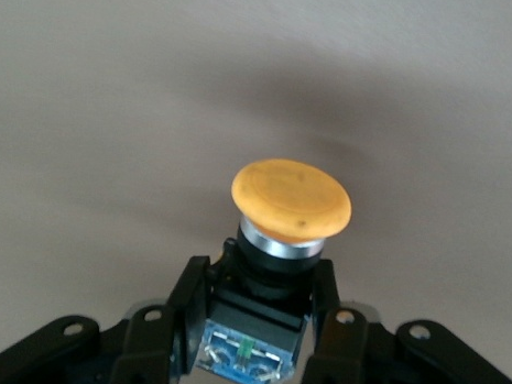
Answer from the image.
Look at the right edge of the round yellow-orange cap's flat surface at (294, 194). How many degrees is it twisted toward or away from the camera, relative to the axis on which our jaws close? Away by 12°.
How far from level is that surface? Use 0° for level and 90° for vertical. 74°.
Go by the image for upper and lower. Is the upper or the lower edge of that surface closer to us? Lower.
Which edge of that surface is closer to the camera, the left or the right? Left.
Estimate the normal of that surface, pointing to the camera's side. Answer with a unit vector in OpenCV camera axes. [0.16, -0.77, -0.61]
